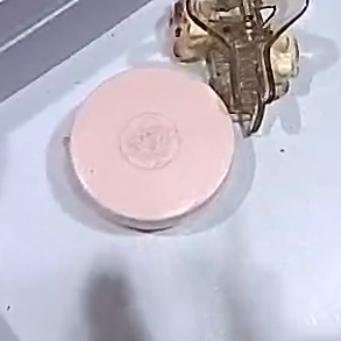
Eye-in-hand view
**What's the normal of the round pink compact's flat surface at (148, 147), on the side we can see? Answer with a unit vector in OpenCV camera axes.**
x=0.05, y=-0.22, z=-0.97

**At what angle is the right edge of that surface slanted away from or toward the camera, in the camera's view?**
1° away from the camera

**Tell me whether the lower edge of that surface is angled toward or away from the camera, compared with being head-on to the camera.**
toward the camera

